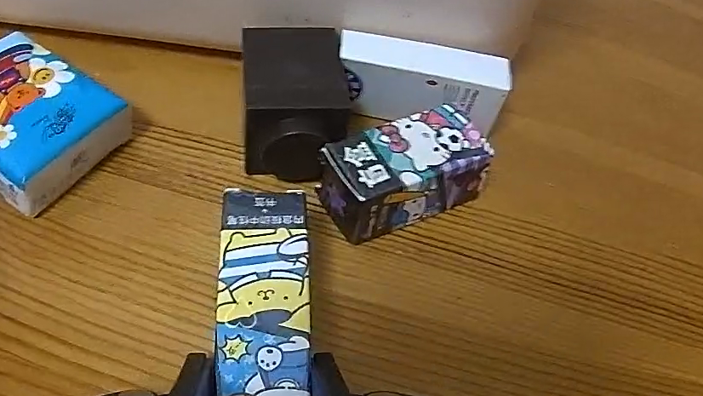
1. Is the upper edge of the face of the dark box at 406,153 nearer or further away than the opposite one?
Further away.
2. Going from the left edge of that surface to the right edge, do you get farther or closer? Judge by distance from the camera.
Farther.
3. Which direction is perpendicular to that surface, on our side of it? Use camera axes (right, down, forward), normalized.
x=0.15, y=-0.55, z=-0.82
